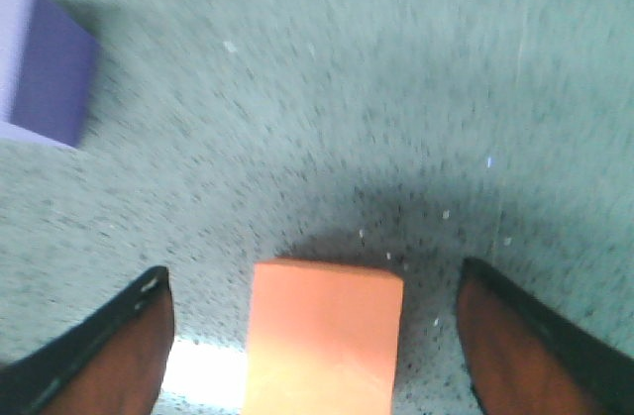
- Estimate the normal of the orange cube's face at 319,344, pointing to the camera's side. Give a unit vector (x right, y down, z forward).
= (-0.01, -0.05, -1.00)
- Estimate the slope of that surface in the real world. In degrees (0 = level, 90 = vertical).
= 1°.
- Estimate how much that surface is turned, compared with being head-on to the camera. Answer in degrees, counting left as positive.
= 1
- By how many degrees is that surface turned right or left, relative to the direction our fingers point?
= 0°.
